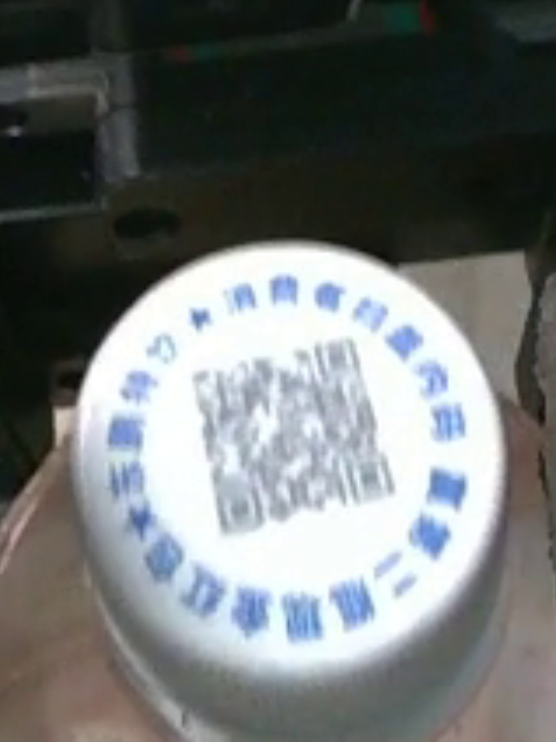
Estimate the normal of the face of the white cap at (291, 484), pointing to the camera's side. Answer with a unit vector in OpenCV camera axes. [-0.05, -0.27, -0.96]
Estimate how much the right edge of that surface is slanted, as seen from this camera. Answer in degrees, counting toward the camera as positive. 3
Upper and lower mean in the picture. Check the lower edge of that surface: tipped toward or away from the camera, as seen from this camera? Toward the camera.
